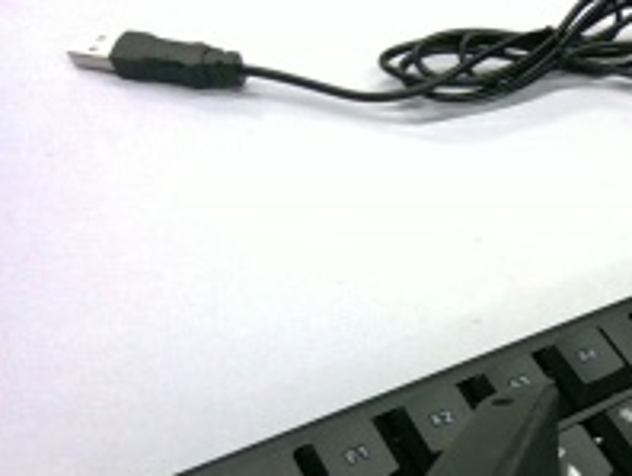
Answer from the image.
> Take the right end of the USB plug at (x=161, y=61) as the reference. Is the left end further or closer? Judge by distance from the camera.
Further.
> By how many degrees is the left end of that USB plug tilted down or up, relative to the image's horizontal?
8 deg up.
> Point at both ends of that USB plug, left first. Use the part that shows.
(x=67, y=47) and (x=243, y=72)
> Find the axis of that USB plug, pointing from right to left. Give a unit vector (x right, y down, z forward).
(-0.97, -0.04, 0.25)
